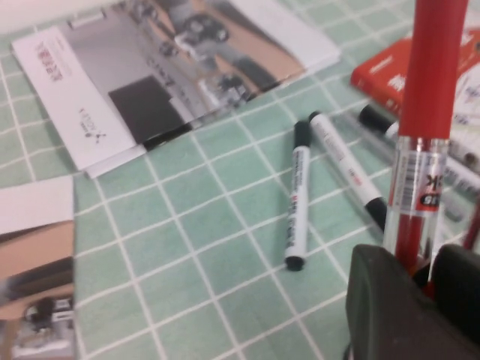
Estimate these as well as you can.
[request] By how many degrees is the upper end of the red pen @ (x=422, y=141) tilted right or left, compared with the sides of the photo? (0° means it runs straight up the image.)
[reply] 9° right.
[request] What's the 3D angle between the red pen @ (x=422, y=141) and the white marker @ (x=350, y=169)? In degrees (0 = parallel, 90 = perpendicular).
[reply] 55°.
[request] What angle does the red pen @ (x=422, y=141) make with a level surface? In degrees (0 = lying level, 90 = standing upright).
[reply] 48°.
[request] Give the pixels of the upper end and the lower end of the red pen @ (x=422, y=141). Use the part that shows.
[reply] (x=444, y=0) and (x=402, y=272)
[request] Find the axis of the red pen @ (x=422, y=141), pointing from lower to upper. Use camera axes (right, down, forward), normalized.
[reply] [0.06, -0.98, -0.21]
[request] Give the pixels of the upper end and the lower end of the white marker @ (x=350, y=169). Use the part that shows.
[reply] (x=312, y=113) and (x=390, y=226)
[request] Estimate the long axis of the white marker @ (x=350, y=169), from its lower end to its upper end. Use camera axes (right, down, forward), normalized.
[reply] [-0.35, -0.73, 0.58]
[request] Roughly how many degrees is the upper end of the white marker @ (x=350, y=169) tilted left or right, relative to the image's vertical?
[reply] 35° left.
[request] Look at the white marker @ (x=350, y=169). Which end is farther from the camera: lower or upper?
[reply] Upper.
